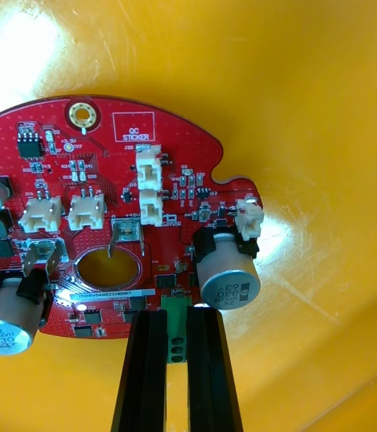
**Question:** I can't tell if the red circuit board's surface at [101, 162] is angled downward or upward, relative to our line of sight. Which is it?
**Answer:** down

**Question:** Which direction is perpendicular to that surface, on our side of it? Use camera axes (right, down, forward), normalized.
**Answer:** x=0.12, y=0.55, z=-0.83

